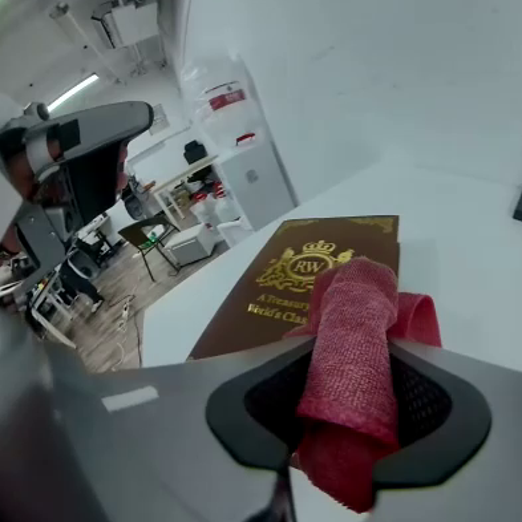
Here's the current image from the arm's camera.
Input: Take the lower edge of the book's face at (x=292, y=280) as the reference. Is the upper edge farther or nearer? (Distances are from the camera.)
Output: farther
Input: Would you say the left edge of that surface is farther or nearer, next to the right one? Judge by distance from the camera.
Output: farther
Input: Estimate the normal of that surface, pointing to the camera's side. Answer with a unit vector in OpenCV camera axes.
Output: x=-0.47, y=-0.70, z=-0.53
